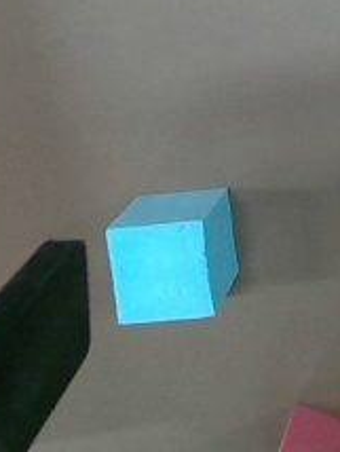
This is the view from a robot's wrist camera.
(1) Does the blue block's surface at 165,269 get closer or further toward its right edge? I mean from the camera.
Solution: closer
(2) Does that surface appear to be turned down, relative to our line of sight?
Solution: yep
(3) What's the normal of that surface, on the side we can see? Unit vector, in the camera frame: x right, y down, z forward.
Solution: x=-0.28, y=0.33, z=-0.90
